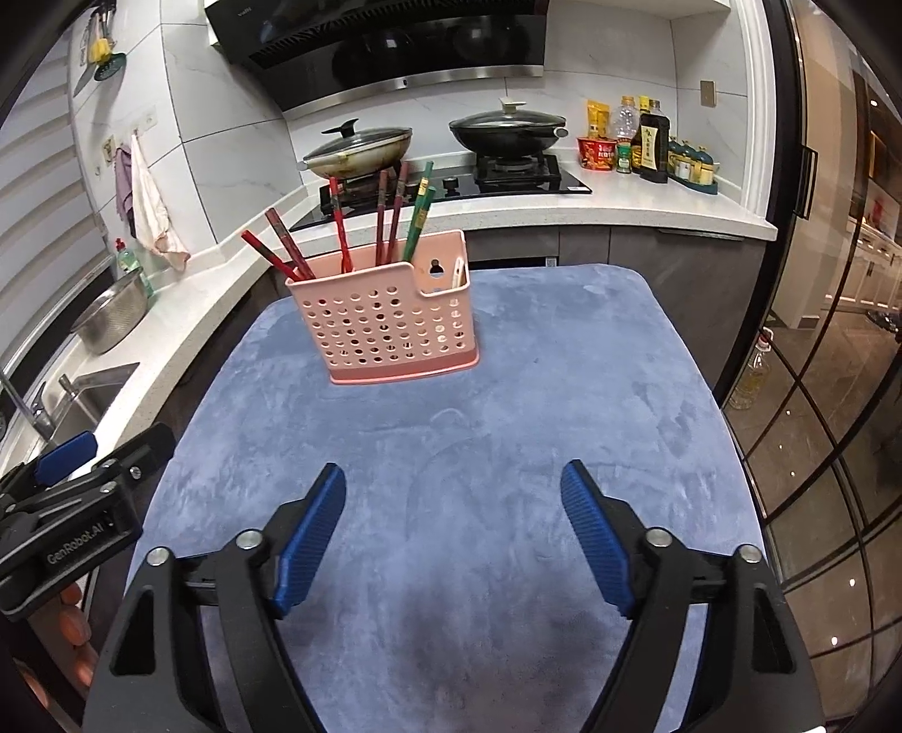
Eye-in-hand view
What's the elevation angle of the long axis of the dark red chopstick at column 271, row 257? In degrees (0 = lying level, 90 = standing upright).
65°.
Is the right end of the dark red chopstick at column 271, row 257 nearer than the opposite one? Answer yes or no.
No.
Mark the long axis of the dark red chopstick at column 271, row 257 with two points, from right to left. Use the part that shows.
column 300, row 283 and column 242, row 232
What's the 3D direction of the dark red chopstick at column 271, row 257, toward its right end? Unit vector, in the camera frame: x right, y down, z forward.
x=0.34, y=0.39, z=0.86
